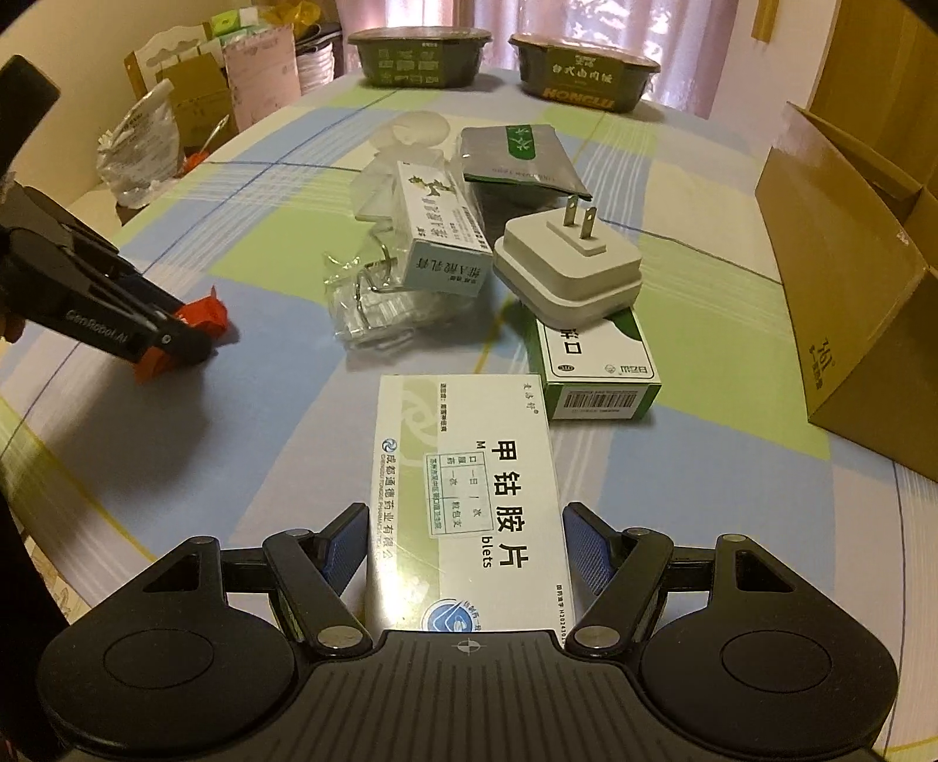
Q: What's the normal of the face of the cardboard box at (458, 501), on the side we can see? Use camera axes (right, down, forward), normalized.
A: x=-0.01, y=-0.63, z=-0.78
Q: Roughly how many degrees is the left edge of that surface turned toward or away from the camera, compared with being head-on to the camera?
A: 2 degrees away
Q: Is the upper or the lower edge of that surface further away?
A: Upper
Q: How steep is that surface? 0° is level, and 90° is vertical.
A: 3 degrees
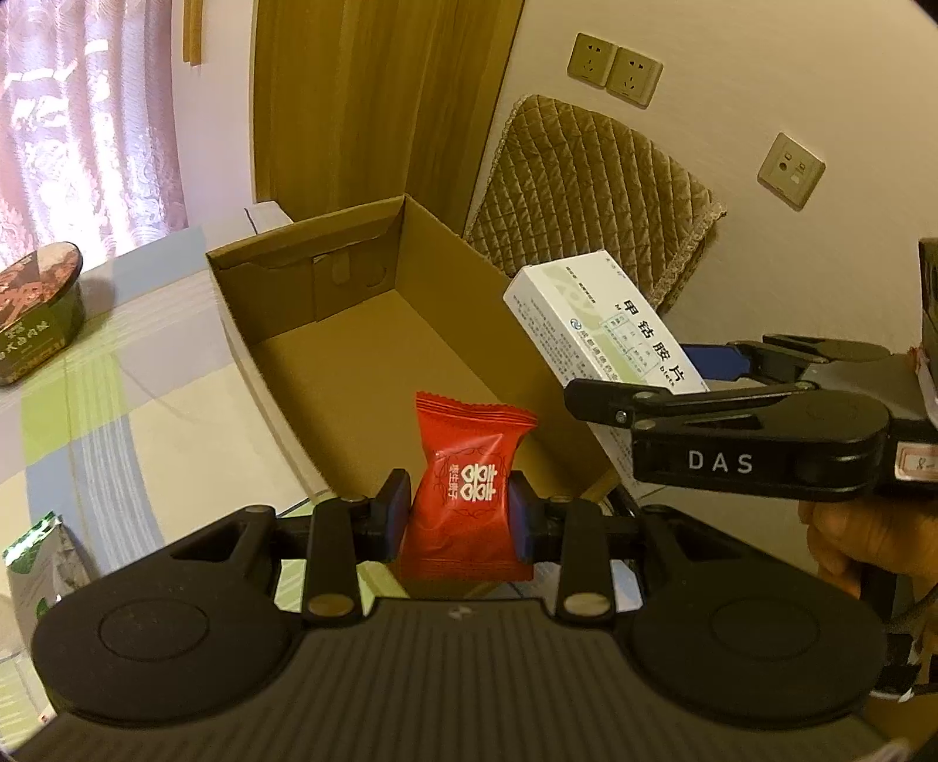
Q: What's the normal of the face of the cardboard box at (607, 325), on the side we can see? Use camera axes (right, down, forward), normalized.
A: x=0.34, y=-0.47, z=-0.82
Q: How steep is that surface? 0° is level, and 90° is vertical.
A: 11 degrees
